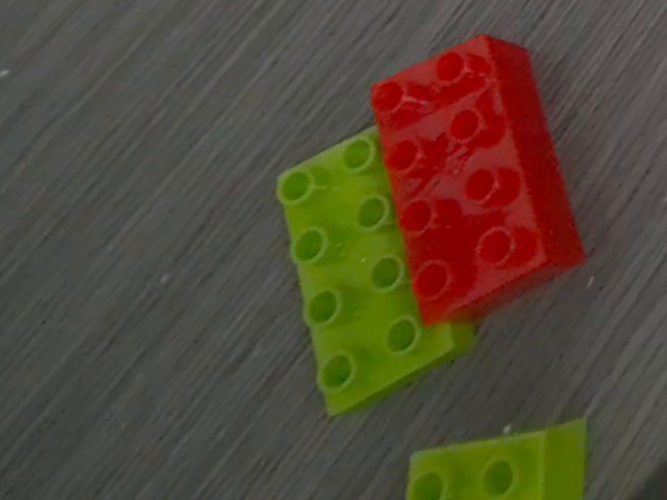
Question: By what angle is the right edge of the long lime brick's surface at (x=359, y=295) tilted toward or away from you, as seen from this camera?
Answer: toward by 38°

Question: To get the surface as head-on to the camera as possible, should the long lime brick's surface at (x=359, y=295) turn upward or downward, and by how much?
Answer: turn it down by 3°

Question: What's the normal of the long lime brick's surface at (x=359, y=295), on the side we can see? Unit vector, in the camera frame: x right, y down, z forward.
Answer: [-0.63, -0.07, -0.77]

